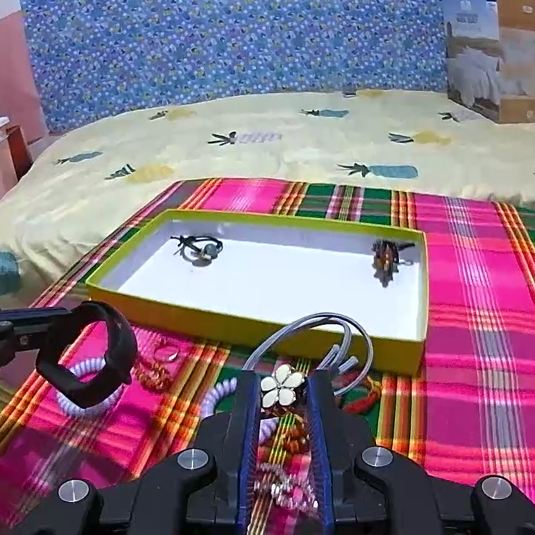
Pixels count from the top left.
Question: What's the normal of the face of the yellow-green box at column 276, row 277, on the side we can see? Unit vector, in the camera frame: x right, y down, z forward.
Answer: x=-0.08, y=-0.82, z=-0.56

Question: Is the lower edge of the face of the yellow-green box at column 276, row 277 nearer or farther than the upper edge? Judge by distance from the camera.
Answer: Nearer.

